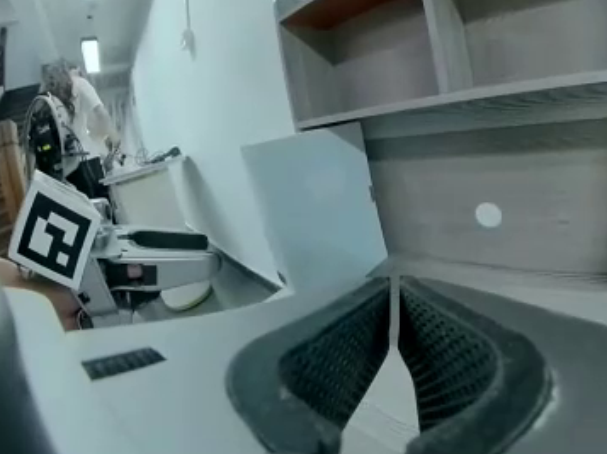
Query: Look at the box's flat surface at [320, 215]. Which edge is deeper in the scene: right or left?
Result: right
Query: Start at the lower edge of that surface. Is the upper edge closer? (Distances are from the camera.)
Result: yes
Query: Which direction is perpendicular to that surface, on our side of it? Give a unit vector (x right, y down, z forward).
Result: x=0.52, y=0.21, z=-0.83
